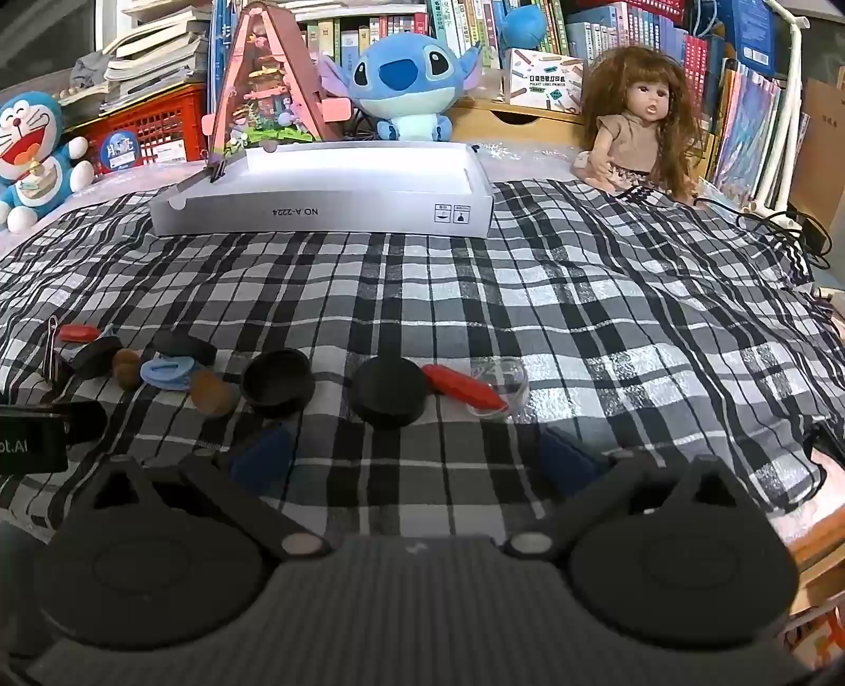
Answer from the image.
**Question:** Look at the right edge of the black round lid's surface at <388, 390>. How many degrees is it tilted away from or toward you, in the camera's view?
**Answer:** 2 degrees away.

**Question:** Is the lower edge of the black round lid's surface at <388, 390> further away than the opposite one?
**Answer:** Nope.

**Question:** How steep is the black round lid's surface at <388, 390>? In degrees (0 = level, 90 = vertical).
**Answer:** 3 degrees.

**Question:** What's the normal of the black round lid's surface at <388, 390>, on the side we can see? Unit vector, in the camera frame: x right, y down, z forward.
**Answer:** [0.08, -0.73, -0.67]

